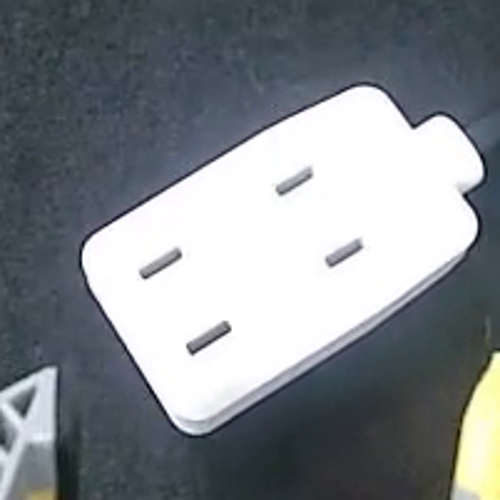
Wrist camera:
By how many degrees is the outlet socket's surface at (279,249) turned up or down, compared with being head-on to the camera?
13° up
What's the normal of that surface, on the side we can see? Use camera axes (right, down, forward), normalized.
x=0.02, y=-0.22, z=-0.98
